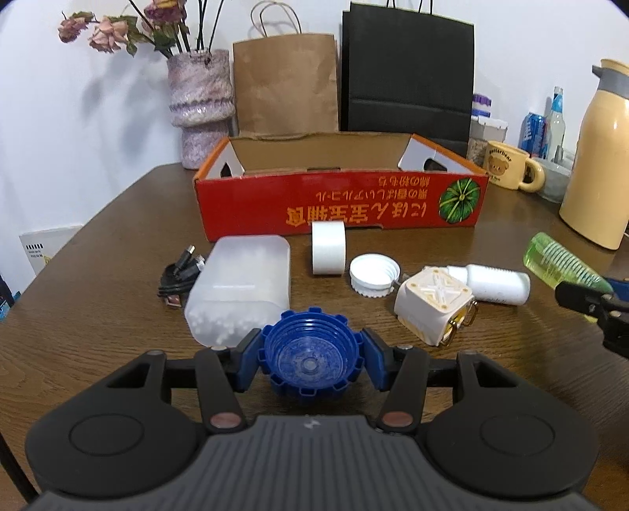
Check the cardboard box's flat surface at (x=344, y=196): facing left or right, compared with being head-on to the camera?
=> Right.
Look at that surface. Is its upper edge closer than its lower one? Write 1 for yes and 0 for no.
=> 1
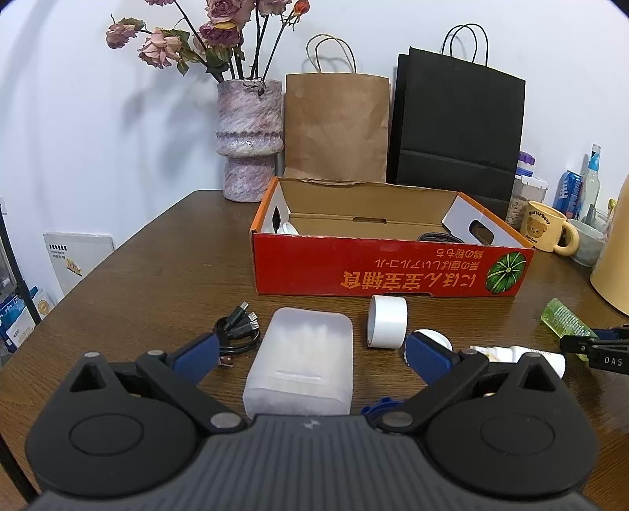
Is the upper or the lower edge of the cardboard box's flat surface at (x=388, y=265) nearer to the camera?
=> Upper.
